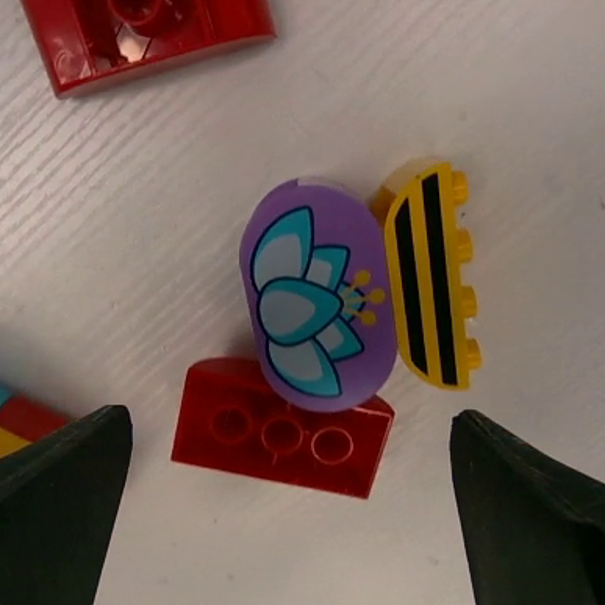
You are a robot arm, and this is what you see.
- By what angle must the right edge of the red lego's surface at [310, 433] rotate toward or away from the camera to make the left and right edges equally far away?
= Turn it 2 degrees toward the camera.
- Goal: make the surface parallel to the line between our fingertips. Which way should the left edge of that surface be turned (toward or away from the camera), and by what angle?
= Turn it 2 degrees away from the camera.
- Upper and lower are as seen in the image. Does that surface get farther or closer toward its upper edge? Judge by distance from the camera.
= Closer.
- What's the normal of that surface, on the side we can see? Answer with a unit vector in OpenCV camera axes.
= (0.03, 0.27, -0.96)
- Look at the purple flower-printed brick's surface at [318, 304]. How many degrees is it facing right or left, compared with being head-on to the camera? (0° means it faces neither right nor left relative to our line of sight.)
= 2 degrees right.
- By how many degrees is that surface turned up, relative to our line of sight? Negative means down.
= -15
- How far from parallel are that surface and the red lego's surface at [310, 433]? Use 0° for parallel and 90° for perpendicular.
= 1 degree.
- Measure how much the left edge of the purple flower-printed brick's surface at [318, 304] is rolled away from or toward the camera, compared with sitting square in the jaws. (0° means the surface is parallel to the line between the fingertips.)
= 2 degrees toward.
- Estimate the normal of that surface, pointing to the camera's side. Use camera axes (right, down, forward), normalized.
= (0.02, 0.26, -0.97)
